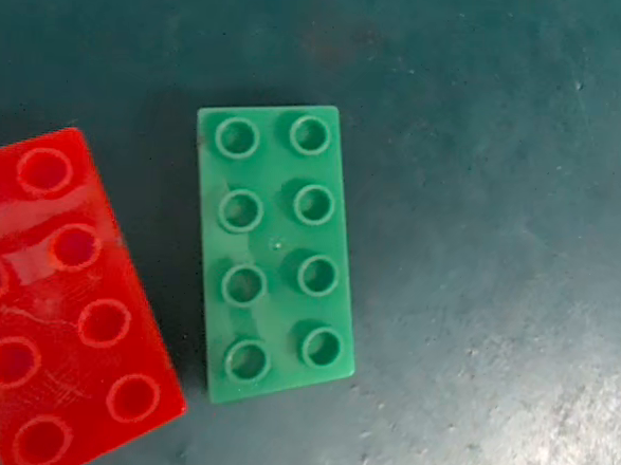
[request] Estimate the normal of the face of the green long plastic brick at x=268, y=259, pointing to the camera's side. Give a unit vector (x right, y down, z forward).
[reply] (0.07, -0.08, -0.99)
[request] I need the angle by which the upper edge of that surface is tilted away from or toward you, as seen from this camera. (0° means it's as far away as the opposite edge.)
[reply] Away from me by 3°.
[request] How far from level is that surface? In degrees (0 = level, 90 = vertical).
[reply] 3°.
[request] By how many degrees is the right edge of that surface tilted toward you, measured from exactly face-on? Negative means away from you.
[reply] -1
